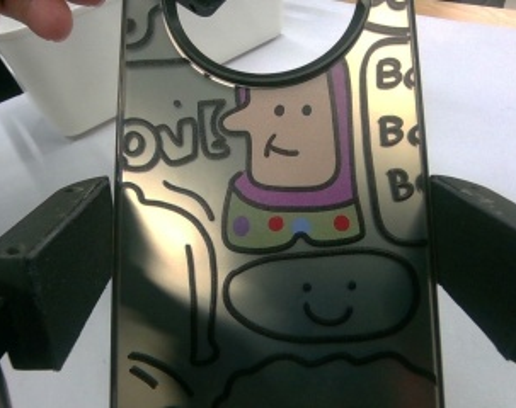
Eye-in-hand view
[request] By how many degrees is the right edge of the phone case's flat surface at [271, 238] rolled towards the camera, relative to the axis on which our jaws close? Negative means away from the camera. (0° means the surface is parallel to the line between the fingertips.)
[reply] 3
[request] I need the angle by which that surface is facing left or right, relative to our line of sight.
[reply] 3 deg right
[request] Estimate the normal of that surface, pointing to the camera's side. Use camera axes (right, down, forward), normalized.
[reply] x=0.01, y=-0.06, z=-1.00
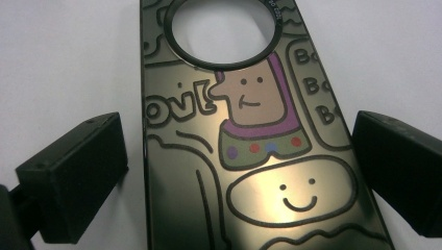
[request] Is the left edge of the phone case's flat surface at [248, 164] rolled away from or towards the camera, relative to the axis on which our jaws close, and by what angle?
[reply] 0 deg
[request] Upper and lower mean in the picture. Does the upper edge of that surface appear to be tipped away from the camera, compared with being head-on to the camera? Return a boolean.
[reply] true
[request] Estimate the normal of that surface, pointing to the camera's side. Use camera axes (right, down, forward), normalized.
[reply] x=0.01, y=-0.38, z=-0.93
